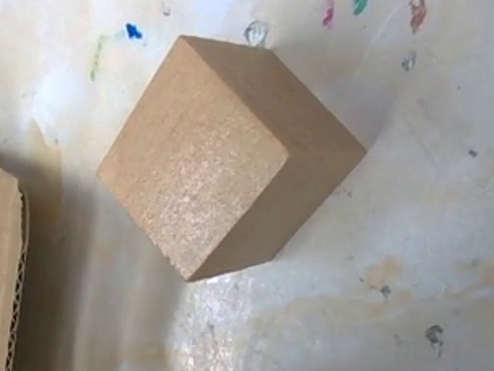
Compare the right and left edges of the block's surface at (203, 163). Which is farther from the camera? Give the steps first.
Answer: Normal (right, down, forward): [-0.50, 0.05, -0.87]
Result: Left
